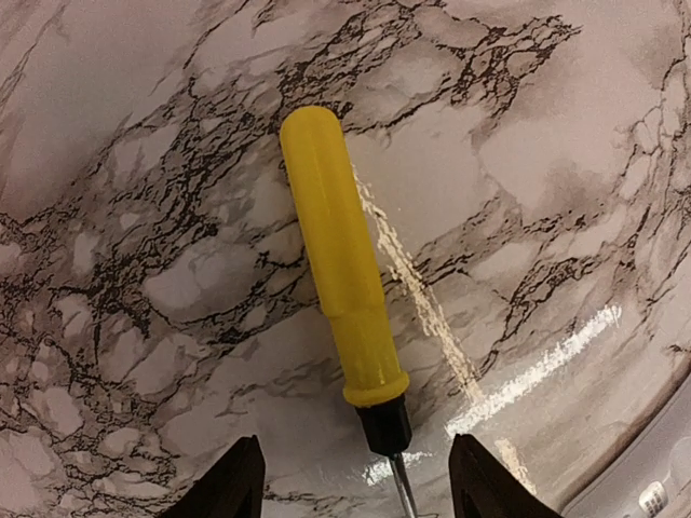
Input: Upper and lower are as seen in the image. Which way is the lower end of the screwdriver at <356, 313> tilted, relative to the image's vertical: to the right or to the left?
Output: right
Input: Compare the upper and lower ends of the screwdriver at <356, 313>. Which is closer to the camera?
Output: the upper end
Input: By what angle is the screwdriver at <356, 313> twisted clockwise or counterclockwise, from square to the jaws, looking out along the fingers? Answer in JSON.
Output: {"direction": "CCW", "degrees": 15}
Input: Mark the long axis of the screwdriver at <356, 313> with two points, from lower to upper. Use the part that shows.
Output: <414, 517> and <300, 108>
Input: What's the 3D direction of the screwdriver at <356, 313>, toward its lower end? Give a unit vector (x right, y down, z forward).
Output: x=0.26, y=0.96, z=0.08
